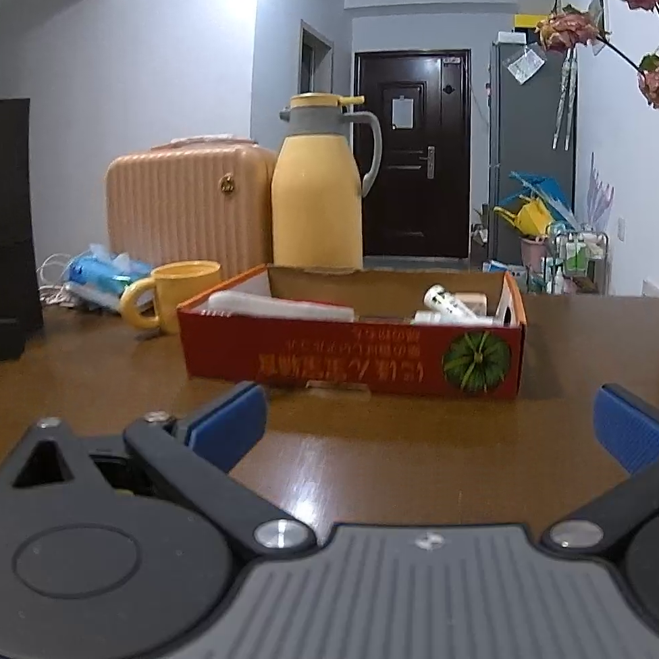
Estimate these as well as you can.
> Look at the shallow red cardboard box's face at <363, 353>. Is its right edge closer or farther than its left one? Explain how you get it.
Normal (right, down, forward): (-0.27, 0.36, -0.89)
Result: closer
